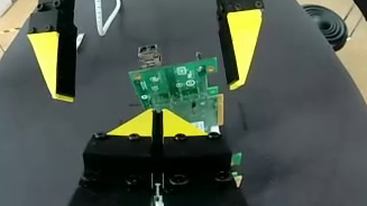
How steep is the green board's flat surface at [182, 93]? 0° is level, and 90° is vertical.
86 deg

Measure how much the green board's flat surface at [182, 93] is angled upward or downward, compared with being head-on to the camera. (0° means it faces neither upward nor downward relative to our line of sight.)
Downward by 48 deg

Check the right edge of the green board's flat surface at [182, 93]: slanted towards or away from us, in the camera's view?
Away from us

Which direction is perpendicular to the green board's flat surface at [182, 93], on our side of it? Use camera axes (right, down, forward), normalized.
[0.15, 0.76, -0.63]

